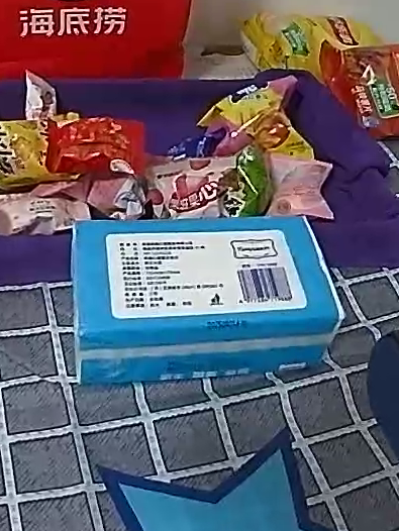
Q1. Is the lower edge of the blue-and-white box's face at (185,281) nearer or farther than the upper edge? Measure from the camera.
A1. nearer

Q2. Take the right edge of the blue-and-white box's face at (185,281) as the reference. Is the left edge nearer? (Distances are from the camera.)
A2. yes

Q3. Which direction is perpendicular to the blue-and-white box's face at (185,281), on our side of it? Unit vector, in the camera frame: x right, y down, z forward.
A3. (0.15, -0.64, -0.75)

